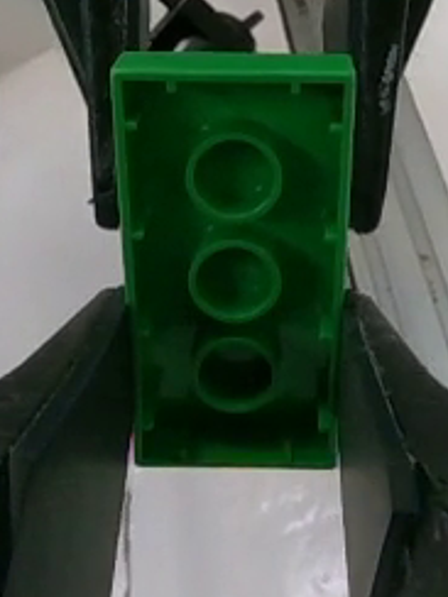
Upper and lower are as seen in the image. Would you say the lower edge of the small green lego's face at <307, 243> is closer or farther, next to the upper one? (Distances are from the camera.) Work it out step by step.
Normal (right, down, forward): (-0.01, 0.48, -0.88)
Result: Farther
